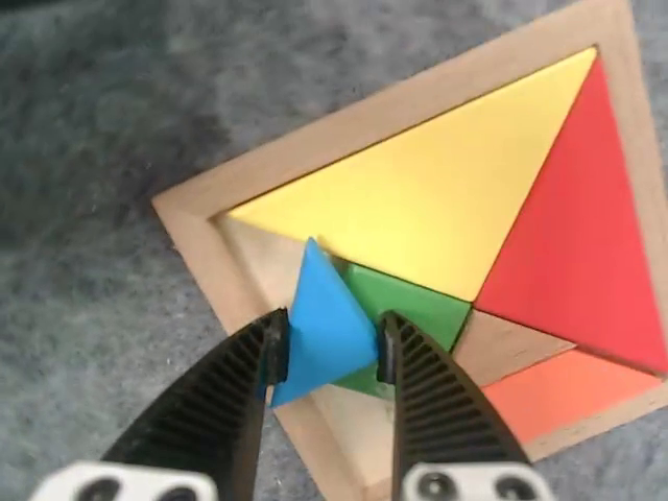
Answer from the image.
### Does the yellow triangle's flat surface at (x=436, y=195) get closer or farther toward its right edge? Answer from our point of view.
farther

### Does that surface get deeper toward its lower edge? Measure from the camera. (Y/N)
Y

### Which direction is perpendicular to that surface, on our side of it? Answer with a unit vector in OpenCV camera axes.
(0.09, 0.28, -0.96)

